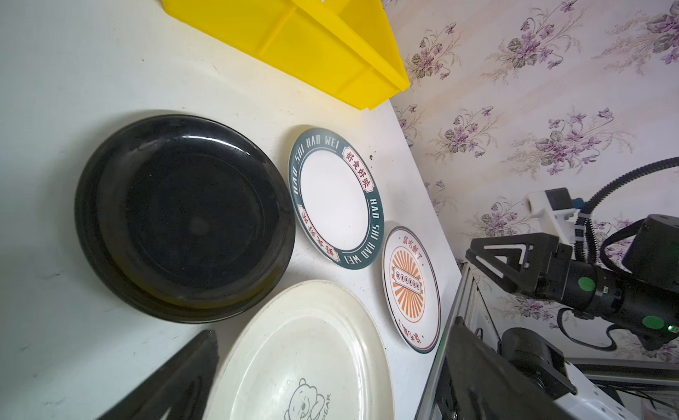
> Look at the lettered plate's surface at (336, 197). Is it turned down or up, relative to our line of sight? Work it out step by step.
Normal (right, down, forward): [0.72, -0.27, -0.64]
Result: Up
